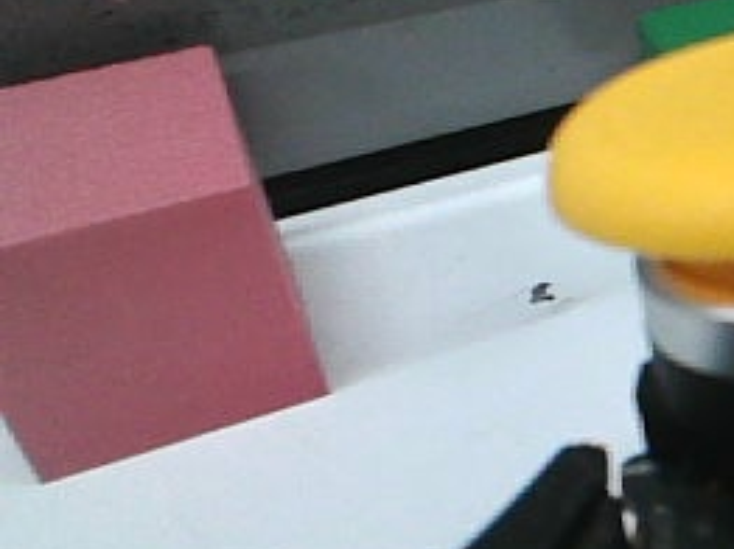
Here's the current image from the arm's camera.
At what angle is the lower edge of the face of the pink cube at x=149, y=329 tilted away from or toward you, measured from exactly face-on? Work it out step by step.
Normal (right, down, forward): [0.18, 0.60, -0.78]
Result: Away by 39°.

